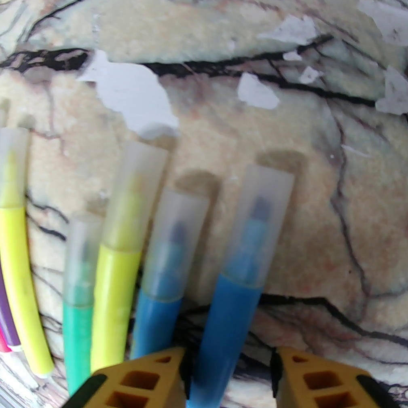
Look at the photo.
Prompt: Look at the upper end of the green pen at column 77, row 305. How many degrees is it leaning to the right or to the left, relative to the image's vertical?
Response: to the right by 2 degrees

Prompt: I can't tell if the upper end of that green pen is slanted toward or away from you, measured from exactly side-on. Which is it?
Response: toward me

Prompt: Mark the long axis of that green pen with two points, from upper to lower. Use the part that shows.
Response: column 88, row 212 and column 81, row 396

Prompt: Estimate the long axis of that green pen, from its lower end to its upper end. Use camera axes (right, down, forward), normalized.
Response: x=0.26, y=-0.96, z=-0.10

